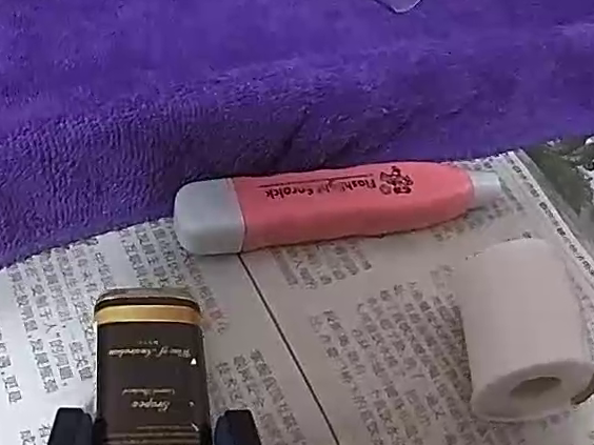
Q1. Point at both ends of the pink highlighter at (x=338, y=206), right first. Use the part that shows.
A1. (x=501, y=185) and (x=174, y=229)

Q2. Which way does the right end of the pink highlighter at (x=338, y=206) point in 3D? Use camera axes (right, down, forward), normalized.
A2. (0.93, -0.13, 0.35)

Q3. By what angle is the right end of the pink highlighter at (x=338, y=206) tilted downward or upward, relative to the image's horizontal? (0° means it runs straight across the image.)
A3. 8° up

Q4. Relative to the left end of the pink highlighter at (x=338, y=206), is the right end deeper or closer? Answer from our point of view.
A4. Deeper

